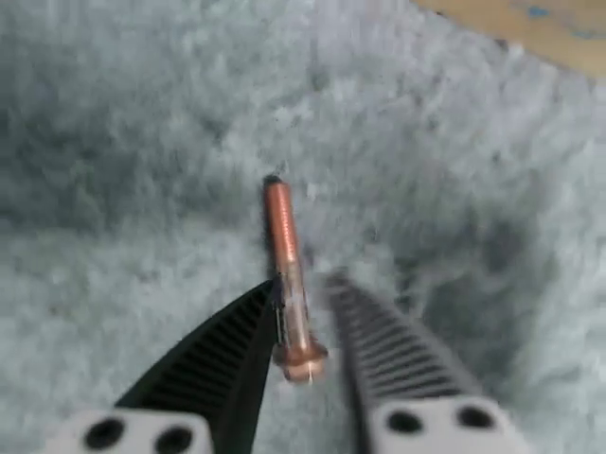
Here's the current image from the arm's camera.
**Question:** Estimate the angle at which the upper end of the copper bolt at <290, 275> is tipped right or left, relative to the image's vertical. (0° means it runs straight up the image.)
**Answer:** left by 9 deg

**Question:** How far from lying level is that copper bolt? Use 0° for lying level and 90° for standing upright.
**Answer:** 6 deg

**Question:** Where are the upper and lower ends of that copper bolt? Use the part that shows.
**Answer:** <274, 175> and <306, 382>

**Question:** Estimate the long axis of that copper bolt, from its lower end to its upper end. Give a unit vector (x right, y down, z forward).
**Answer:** (-0.15, -0.99, 0.02)

